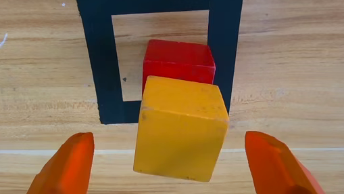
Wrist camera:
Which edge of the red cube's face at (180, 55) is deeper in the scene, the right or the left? right
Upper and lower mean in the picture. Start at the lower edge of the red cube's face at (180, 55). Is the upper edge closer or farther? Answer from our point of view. farther
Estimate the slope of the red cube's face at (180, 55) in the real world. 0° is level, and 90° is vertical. 89°
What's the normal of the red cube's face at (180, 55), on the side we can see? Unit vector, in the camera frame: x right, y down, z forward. [0.10, -0.87, -0.48]
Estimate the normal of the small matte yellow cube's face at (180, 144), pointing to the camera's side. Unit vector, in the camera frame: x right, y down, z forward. [-0.03, 0.45, -0.89]
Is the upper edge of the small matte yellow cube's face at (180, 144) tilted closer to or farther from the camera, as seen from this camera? closer
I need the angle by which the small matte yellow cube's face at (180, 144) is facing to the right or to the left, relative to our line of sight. 0°
